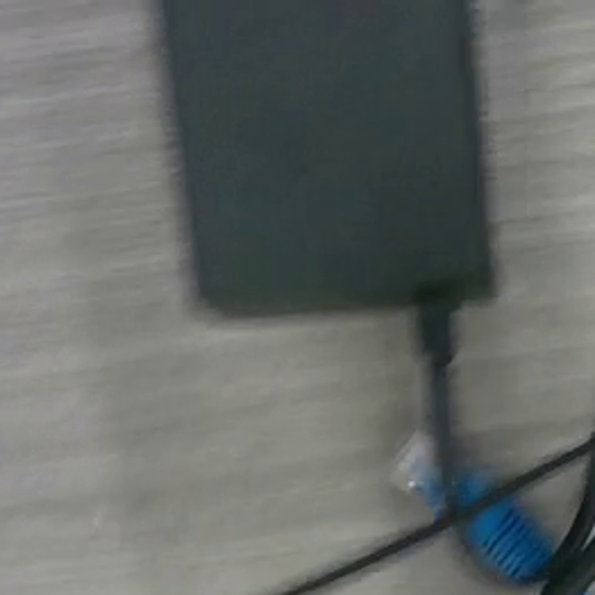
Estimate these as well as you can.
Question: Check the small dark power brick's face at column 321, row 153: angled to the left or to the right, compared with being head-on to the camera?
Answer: To the left.

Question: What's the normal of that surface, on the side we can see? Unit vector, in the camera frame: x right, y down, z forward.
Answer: (-0.21, -0.07, -0.98)

